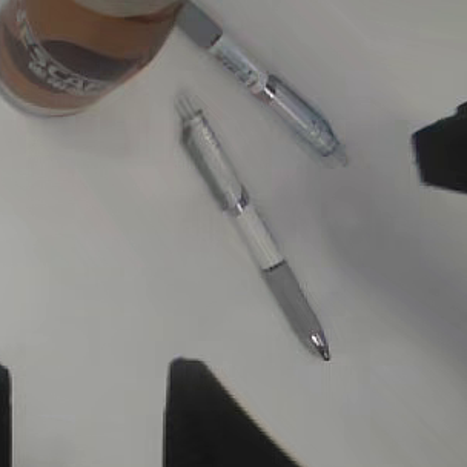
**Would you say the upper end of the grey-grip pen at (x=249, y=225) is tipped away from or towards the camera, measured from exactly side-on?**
towards

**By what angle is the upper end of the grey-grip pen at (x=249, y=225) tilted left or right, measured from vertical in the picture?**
left by 30°

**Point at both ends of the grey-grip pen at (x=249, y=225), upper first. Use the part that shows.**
(x=175, y=97) and (x=327, y=361)

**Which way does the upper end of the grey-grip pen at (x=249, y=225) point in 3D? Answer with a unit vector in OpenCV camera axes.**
(-0.48, -0.86, -0.19)

